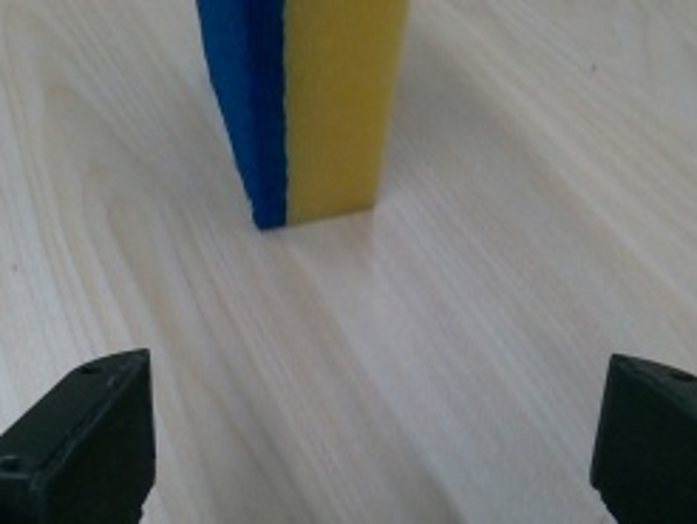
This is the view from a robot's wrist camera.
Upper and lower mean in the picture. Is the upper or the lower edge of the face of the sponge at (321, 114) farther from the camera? Lower.
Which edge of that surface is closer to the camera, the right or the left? Left.
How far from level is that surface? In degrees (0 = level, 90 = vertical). 88 deg.
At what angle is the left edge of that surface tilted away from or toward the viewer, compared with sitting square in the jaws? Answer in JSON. {"direction": "toward", "degrees": 15}
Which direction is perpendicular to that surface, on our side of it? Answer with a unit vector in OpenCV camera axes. x=0.28, y=0.80, z=-0.52
